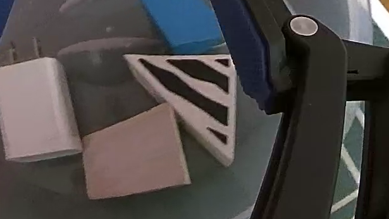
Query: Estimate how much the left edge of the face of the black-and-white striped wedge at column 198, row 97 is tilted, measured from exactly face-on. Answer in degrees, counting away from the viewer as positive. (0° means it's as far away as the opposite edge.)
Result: 1
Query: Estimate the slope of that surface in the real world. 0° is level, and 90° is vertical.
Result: 2 deg
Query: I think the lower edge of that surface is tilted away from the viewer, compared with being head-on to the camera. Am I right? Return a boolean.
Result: False
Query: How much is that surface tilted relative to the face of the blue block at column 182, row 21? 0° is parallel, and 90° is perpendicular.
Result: 41 deg
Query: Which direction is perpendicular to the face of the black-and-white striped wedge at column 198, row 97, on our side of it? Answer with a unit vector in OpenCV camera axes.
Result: (-0.03, -0.26, -0.97)
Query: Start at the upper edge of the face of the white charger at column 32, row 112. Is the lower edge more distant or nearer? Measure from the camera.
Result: Nearer
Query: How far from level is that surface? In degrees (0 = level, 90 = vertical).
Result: 4 deg
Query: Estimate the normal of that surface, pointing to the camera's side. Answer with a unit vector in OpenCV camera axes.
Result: (0.01, -0.18, -0.98)
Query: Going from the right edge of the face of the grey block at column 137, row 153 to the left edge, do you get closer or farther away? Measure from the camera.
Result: Farther away
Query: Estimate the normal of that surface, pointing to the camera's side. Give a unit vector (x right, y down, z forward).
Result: (-0.65, 0.08, -0.76)
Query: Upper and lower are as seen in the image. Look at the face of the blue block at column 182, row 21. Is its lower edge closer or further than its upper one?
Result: Closer
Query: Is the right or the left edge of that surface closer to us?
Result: Left
